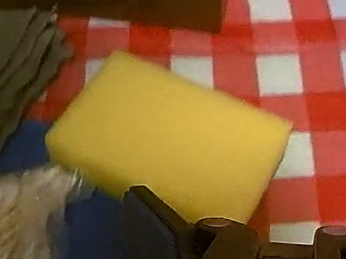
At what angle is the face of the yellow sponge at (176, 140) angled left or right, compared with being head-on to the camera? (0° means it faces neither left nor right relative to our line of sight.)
1 degree left.

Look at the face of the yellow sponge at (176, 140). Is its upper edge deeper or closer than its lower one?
Deeper.

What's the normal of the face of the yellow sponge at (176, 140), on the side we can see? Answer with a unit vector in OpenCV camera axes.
x=-0.03, y=-0.53, z=-0.85

